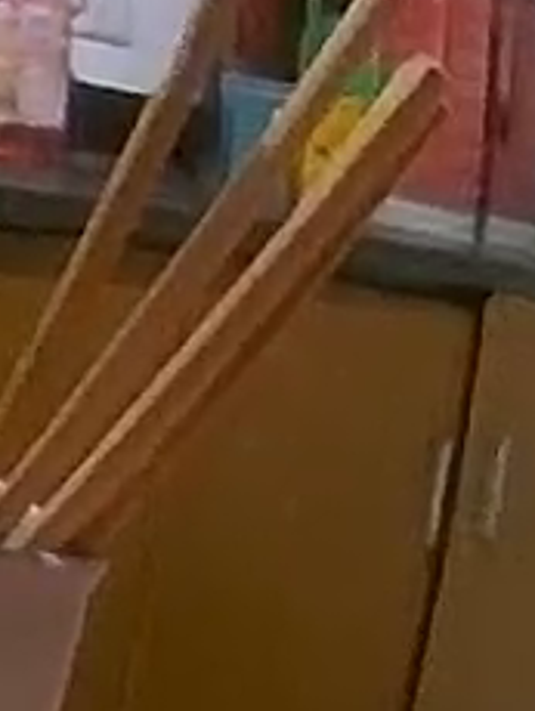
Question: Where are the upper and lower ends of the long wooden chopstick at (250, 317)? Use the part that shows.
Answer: (442, 71) and (44, 557)

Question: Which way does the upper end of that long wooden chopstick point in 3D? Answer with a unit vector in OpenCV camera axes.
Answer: x=0.67, y=-0.72, z=-0.17

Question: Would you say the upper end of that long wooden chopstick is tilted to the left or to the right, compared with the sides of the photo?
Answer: to the right

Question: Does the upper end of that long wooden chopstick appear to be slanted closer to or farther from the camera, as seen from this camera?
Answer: closer to the camera

